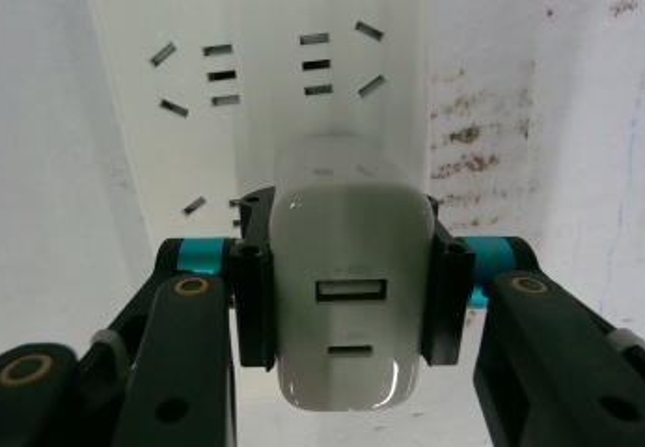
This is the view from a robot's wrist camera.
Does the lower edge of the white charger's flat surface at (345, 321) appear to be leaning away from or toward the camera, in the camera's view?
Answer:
Away from the camera.
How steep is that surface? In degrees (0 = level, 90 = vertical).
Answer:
5°.
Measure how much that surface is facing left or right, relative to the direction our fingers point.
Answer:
0°.
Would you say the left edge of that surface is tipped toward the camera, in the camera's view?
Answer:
Yep.
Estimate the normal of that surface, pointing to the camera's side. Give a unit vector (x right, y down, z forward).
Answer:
(0.07, 0.28, -0.96)
